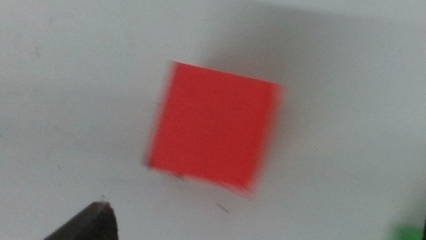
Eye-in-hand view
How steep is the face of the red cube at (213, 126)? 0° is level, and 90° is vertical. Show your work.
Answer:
Normal (right, down, forward): [-0.13, 0.03, -0.99]
Up: [-0.08, 0.00, -1.00]
Result: 3 degrees.
